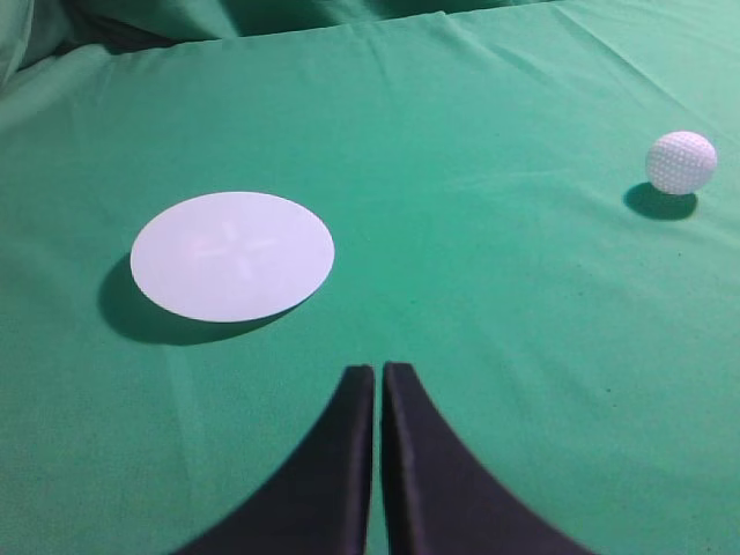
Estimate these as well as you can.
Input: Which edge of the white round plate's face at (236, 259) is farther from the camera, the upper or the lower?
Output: the upper edge
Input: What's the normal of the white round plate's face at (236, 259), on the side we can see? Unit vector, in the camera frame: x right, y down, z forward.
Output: (0.05, -0.73, -0.69)
